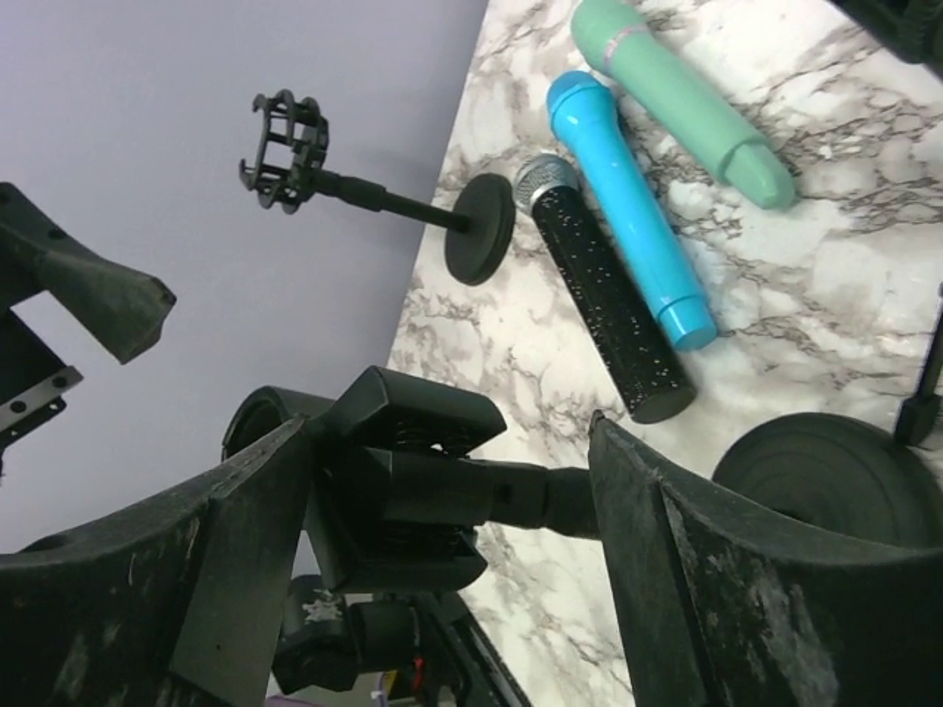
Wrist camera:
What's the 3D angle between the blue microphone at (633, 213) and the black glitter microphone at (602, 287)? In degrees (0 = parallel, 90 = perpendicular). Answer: 7°
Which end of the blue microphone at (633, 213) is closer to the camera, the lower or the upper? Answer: lower
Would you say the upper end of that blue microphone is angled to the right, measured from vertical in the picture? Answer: no
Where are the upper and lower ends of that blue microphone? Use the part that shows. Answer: (563, 73) and (699, 348)
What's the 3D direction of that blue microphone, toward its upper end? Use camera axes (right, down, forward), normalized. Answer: x=-0.22, y=-0.84, z=0.49
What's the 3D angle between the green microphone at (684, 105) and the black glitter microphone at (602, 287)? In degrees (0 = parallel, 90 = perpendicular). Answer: 3°
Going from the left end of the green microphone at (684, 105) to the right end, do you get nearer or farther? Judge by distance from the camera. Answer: nearer
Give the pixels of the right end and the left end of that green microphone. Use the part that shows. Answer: (788, 205) and (579, 6)
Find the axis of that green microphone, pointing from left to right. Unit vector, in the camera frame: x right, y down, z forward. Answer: x=0.31, y=0.75, z=-0.59
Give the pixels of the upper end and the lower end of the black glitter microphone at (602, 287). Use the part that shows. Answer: (532, 159) and (671, 416)
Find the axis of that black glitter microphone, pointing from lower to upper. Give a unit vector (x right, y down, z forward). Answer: x=-0.25, y=-0.77, z=0.58
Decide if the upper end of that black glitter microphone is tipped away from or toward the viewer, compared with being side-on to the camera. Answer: away
